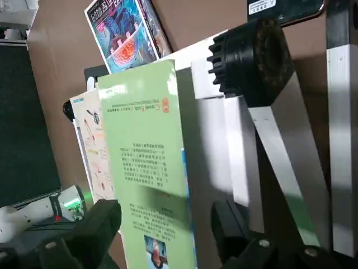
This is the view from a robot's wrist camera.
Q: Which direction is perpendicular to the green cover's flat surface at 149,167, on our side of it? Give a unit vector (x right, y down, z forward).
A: [-0.58, 0.20, -0.79]
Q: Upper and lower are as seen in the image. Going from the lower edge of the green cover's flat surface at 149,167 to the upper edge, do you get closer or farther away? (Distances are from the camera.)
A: closer
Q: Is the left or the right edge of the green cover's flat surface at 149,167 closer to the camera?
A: the right edge
